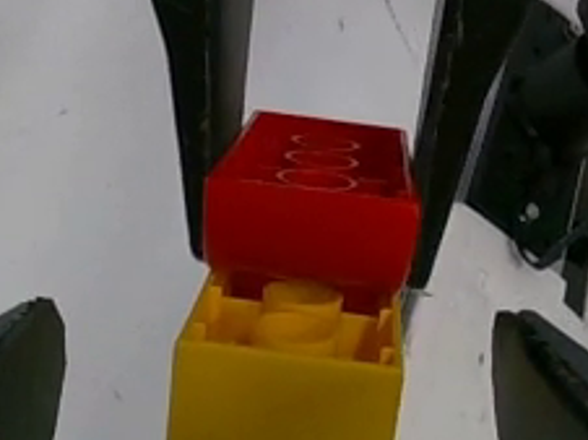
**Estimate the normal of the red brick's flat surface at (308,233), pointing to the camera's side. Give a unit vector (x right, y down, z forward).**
[-0.08, 0.40, -0.91]

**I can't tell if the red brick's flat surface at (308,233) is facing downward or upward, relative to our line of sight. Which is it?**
downward

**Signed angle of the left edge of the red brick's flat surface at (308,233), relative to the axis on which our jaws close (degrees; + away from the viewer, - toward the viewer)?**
3

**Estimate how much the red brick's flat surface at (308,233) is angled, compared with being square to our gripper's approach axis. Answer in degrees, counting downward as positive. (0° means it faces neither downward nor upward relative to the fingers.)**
-28

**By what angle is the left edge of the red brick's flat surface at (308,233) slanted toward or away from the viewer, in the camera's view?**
away from the viewer by 4°

